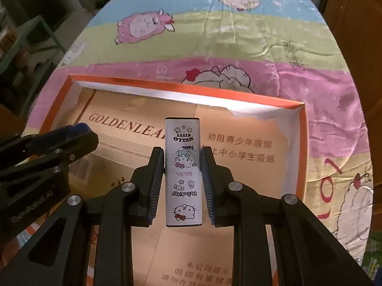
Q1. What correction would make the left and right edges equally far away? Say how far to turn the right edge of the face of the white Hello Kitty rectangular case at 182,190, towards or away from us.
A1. turn it away from us by 5 degrees

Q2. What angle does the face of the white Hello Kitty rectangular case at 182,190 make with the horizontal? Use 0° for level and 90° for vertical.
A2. 5 degrees

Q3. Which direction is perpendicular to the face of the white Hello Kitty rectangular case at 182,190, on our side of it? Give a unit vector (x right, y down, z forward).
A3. (-0.04, -0.29, -0.96)

